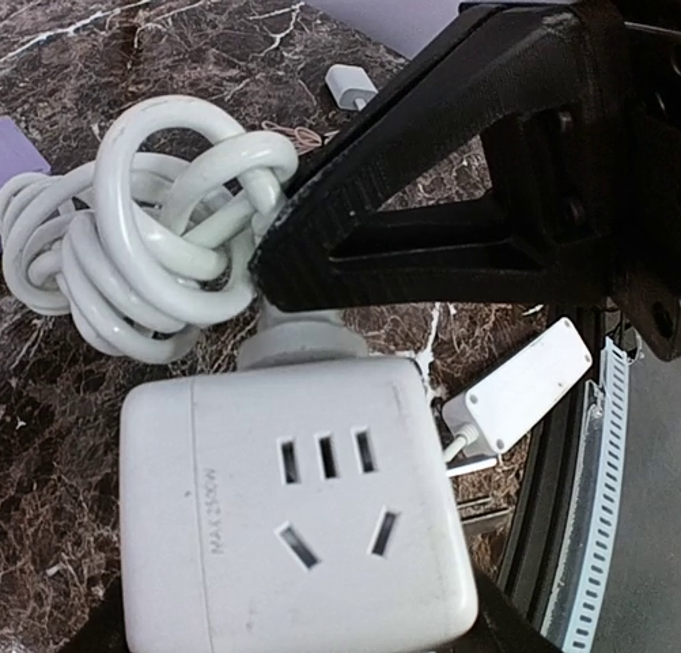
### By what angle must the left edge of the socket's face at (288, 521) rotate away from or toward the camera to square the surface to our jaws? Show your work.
Normal (right, down, forward): (0.10, -0.51, -0.85)
Line between the fingertips: (1.00, -0.02, 0.06)
Result: Turn it away from the camera by 3°.

